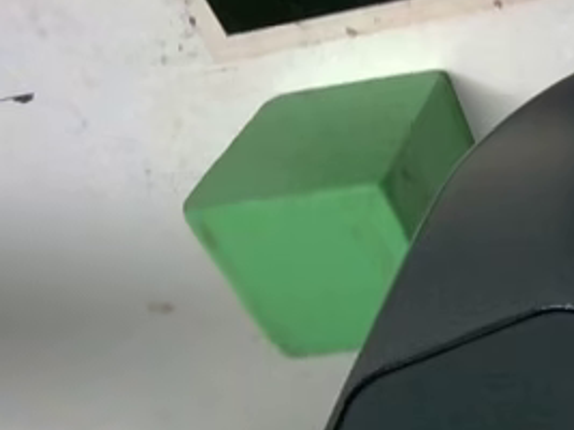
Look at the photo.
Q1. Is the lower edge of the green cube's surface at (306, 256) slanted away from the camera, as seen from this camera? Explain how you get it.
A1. Normal (right, down, forward): x=-0.37, y=0.61, z=-0.70
Result: Yes

